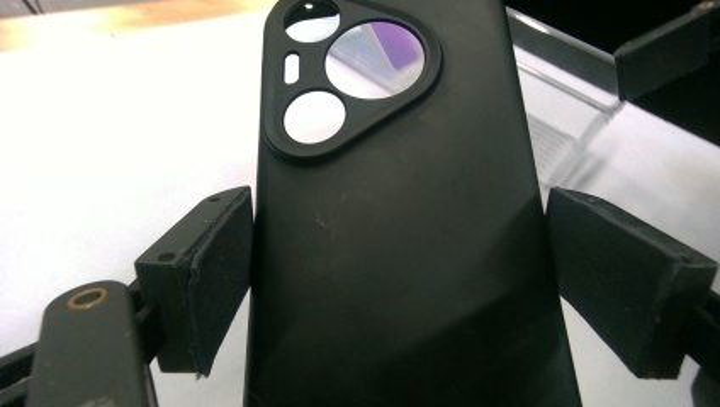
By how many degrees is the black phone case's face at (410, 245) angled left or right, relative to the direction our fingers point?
Left by 3 deg.
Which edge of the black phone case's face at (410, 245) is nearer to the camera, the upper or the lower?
The lower edge.
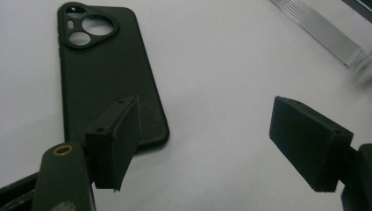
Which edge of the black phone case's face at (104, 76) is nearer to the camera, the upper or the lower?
The lower edge.
